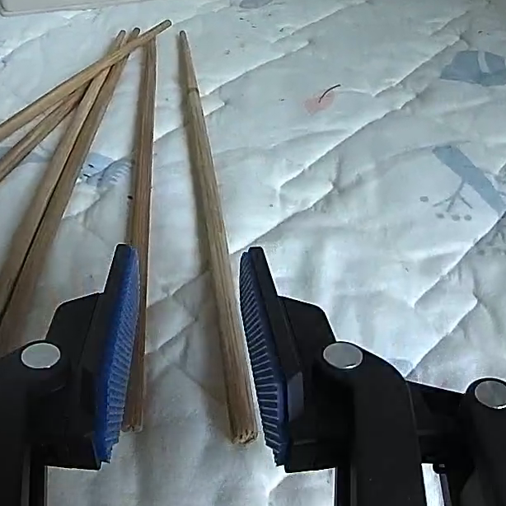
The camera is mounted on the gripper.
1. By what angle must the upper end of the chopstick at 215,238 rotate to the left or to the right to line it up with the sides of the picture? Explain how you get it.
Ends: upper 180,31; lower 248,443
Result: Turn it to the right by 9 deg
